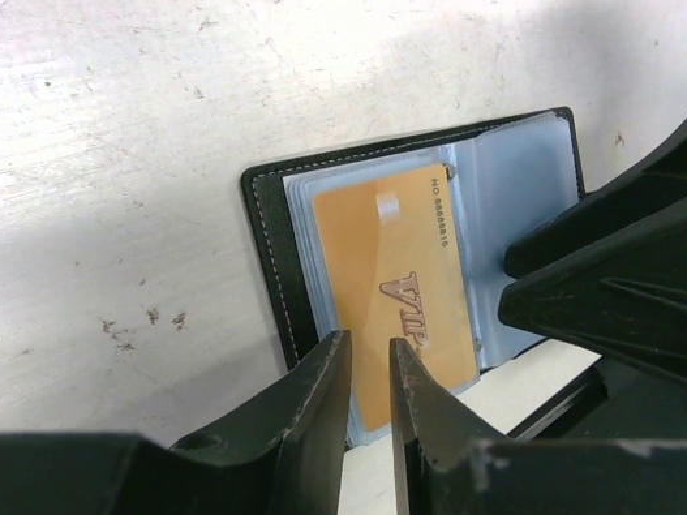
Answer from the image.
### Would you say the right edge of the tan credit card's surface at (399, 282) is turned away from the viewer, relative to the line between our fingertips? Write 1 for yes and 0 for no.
1

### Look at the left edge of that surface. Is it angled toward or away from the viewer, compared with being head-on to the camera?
Toward

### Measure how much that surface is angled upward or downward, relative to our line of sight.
Down by 8 degrees

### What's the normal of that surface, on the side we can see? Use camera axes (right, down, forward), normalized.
x=0.48, y=0.07, z=-0.87

